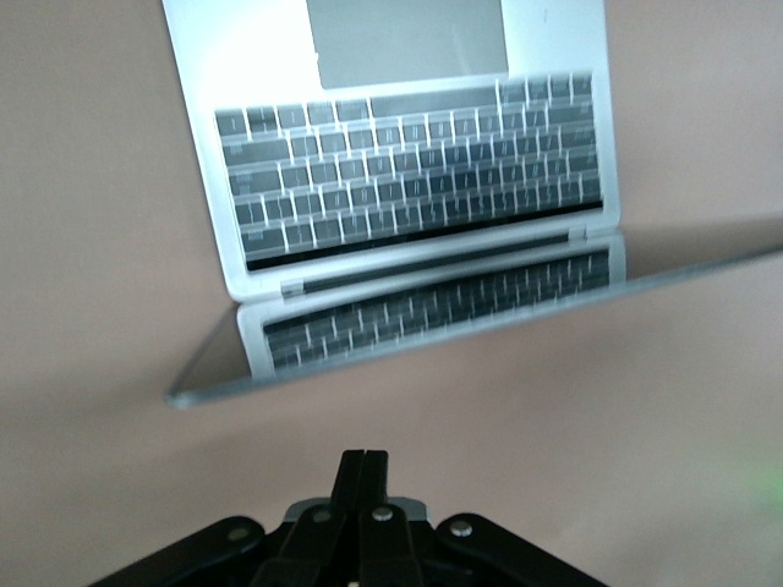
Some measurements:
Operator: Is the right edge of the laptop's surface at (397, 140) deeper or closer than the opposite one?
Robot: deeper
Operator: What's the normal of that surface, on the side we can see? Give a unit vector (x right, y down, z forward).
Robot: x=0.26, y=0.14, z=-0.96
